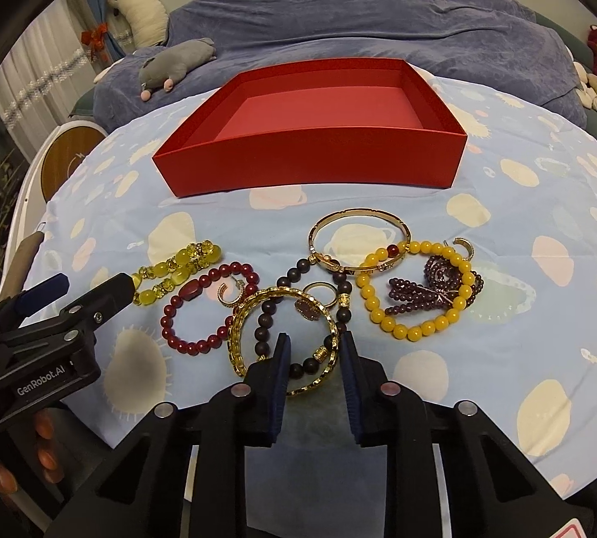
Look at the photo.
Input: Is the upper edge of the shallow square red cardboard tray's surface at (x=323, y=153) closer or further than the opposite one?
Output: Closer
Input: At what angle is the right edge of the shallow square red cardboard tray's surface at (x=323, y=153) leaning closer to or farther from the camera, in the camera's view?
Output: Closer by 5 degrees
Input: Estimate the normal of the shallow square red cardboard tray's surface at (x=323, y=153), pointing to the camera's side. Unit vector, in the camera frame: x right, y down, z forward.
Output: x=-0.13, y=0.86, z=-0.50
